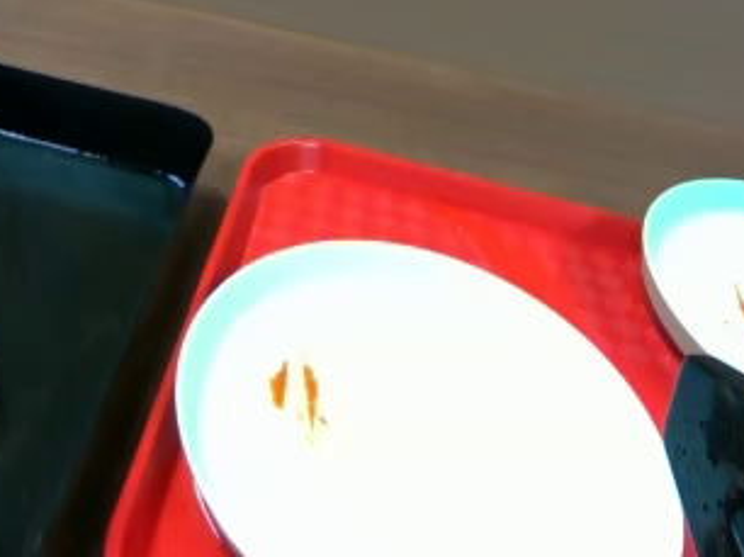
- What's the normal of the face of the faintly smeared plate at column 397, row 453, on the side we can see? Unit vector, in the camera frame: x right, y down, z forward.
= [0.27, -0.73, -0.63]
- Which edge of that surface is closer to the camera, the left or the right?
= left
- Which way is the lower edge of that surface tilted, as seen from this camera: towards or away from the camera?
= towards
